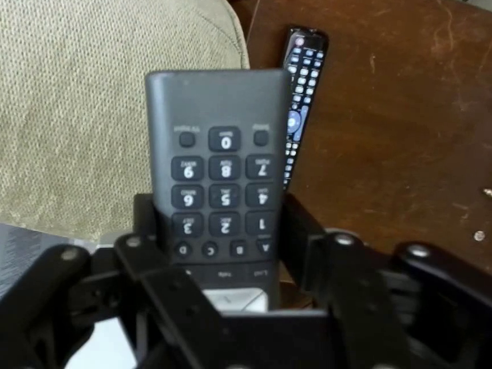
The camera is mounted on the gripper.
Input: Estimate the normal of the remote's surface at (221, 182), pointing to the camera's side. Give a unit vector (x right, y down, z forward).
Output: [0.24, 0.25, -0.94]
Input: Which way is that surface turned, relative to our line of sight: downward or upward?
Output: Down
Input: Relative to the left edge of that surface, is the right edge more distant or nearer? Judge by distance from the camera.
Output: More distant
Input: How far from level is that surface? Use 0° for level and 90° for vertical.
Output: 12 degrees
